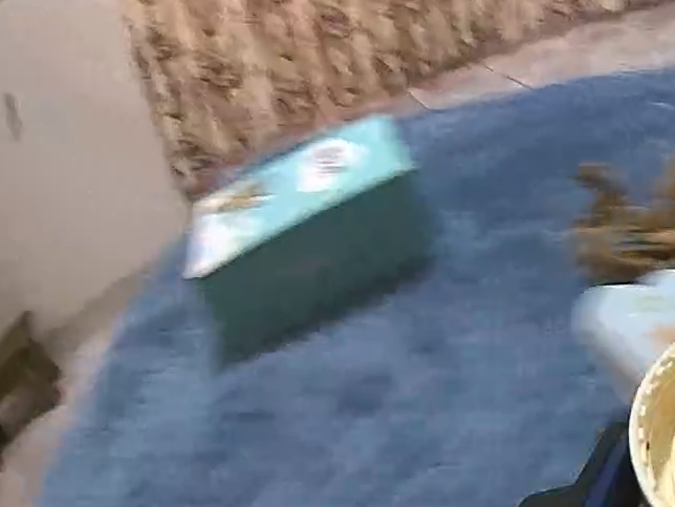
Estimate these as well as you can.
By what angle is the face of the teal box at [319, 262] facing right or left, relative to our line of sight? right by 5 degrees
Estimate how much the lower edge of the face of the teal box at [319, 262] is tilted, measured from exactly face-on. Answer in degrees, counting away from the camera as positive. 28
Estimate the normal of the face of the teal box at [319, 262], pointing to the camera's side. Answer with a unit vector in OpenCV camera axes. (0.10, 0.45, -0.89)
